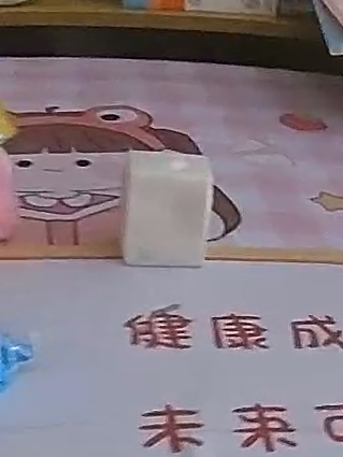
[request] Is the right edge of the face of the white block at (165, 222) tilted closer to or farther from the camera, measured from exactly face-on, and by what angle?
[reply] farther from the camera by 8°
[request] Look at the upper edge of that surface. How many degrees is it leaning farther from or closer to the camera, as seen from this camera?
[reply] closer to the camera by 27°
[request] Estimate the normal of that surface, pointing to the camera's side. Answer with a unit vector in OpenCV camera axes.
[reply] (0.12, 0.45, -0.88)
